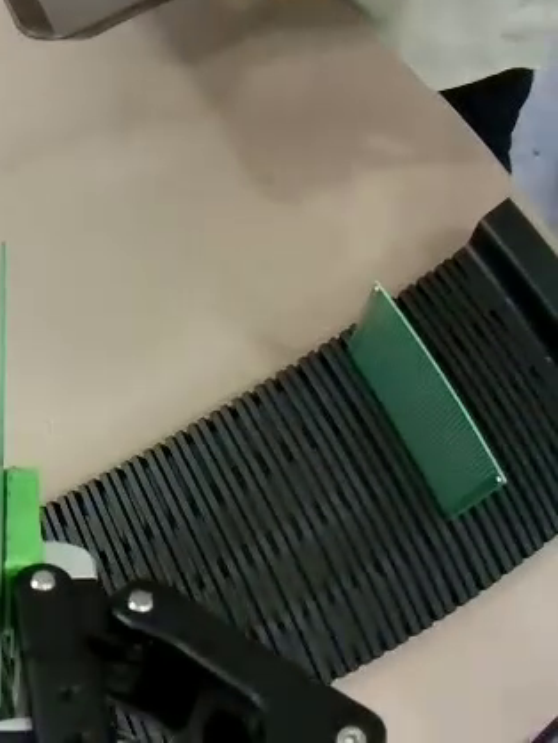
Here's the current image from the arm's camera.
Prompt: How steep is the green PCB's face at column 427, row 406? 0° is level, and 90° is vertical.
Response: 77°

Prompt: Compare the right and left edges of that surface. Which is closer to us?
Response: The right edge

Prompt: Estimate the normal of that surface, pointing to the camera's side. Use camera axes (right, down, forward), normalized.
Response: [-0.86, 0.42, -0.30]

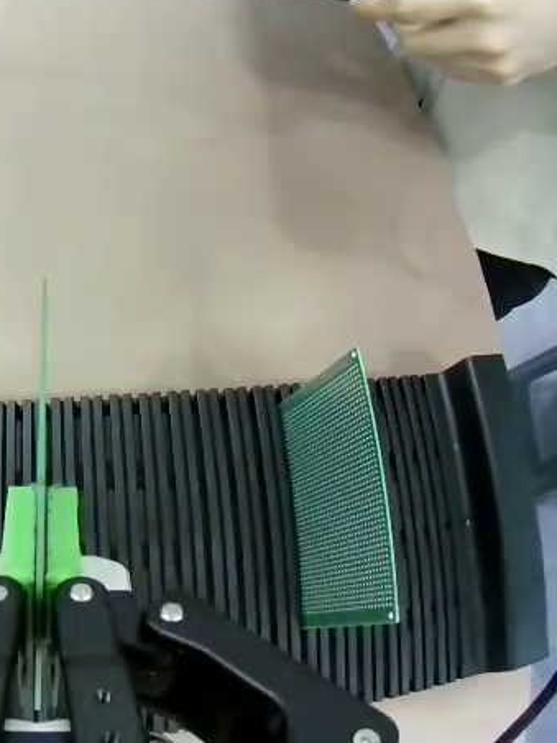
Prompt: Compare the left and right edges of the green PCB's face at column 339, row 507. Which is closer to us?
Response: The right edge

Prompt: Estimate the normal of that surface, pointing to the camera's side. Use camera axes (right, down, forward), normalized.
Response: [-0.87, -0.03, -0.48]

